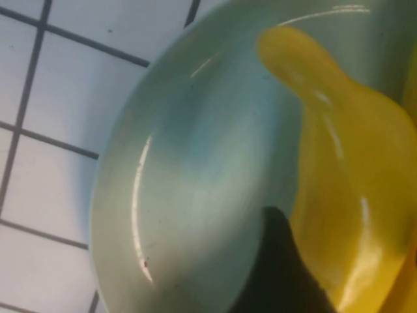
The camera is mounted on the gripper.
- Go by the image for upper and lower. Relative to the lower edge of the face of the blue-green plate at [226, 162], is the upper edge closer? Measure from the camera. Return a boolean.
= true
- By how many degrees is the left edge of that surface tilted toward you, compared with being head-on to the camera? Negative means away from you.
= 5
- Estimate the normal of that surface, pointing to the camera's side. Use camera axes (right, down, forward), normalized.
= [0.05, 0.29, -0.96]
